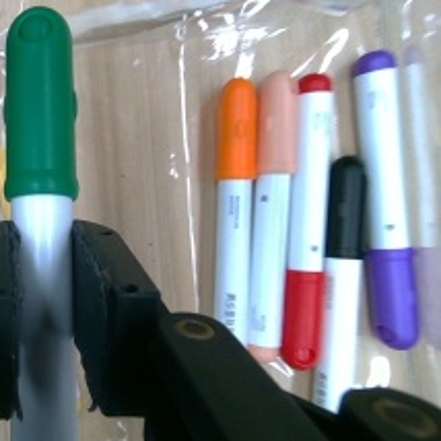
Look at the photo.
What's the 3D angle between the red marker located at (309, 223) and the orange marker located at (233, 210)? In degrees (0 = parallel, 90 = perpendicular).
1 deg.
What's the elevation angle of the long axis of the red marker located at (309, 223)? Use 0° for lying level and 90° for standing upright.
1 deg.
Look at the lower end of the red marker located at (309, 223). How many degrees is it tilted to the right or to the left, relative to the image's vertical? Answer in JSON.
{"direction": "left", "degrees": 4}
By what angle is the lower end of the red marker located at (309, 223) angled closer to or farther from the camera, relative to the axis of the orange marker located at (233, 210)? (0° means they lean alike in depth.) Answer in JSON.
{"direction": "closer", "degrees": 1}
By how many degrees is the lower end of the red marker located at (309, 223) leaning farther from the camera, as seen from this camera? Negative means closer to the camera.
0
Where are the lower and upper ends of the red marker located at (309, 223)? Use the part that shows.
(299, 369) and (318, 74)
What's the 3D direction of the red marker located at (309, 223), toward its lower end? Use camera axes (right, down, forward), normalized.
[-0.05, 1.00, 0.00]
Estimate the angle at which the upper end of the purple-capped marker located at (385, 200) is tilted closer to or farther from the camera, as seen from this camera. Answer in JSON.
{"direction": "closer", "degrees": 2}
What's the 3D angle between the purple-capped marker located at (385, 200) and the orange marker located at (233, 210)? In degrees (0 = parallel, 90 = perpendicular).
7 deg.
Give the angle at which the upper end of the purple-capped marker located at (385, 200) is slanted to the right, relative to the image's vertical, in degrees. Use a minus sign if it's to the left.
-5
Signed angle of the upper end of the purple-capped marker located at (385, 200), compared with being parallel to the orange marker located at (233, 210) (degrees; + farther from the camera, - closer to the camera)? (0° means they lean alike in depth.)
-3
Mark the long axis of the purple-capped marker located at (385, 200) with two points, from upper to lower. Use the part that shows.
(373, 52) and (399, 348)
